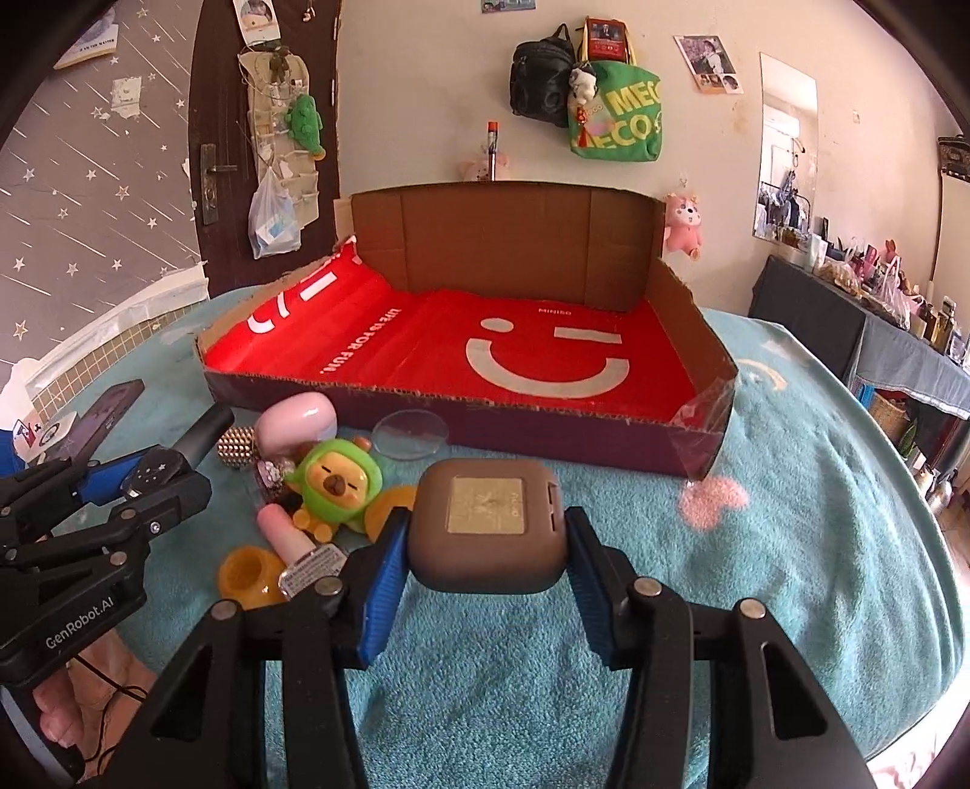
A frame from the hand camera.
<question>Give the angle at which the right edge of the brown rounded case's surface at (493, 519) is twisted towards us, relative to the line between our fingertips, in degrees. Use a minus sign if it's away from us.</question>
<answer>2</answer>
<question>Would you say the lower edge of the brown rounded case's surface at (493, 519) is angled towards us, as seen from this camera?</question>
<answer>Yep</answer>
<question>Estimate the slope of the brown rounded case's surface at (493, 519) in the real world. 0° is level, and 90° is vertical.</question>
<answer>7°</answer>
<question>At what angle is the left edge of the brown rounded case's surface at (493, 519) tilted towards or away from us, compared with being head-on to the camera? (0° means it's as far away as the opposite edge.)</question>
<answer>1° away from us</answer>
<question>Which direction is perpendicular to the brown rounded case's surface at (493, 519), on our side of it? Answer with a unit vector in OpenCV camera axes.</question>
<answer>(-0.03, -0.76, -0.64)</answer>
